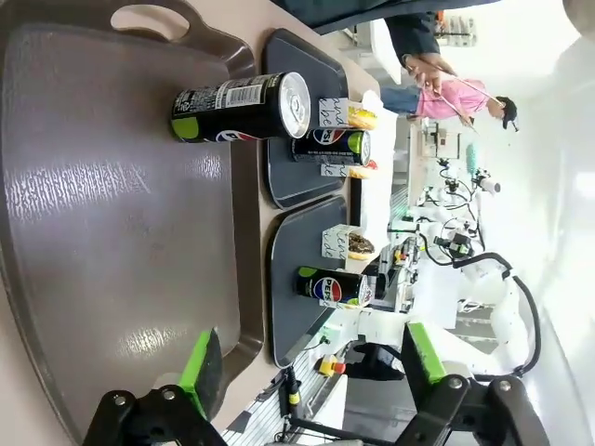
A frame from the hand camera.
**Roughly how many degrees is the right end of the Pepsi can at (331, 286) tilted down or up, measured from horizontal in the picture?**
9° down.

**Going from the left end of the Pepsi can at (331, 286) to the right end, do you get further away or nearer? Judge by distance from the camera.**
Nearer.

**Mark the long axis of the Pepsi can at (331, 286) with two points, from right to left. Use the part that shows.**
(367, 291) and (295, 280)

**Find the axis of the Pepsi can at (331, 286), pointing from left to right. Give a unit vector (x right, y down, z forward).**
(0.91, 0.08, -0.42)

